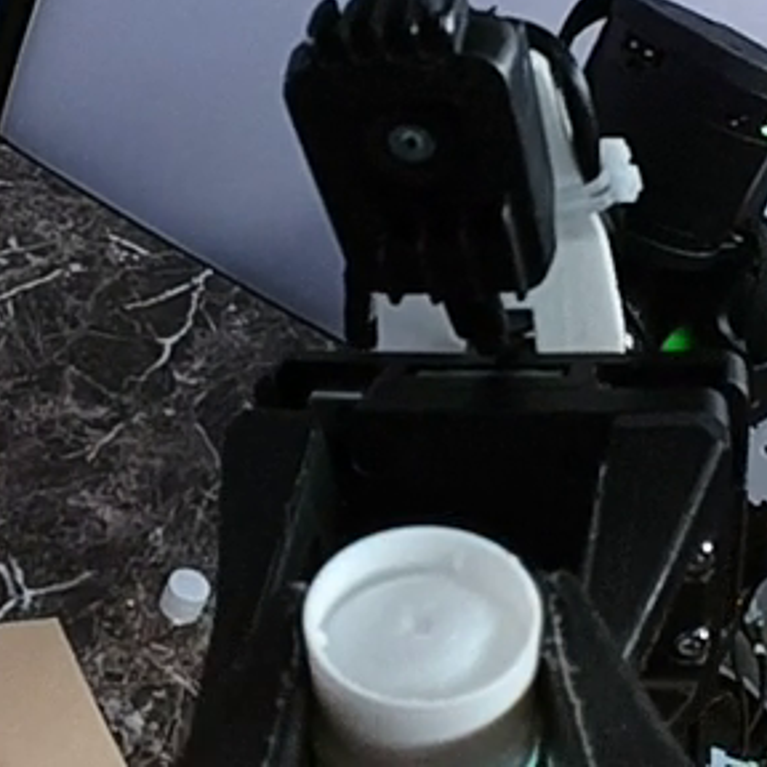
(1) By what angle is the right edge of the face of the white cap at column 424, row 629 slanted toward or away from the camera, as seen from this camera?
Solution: 1° toward
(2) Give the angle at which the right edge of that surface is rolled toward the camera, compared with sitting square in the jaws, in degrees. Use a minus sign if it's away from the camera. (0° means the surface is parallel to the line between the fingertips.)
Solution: 0
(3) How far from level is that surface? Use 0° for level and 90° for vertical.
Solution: 29°
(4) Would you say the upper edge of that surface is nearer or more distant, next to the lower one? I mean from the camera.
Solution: more distant
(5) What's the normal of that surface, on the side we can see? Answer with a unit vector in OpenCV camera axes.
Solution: (-0.05, -0.66, -0.75)
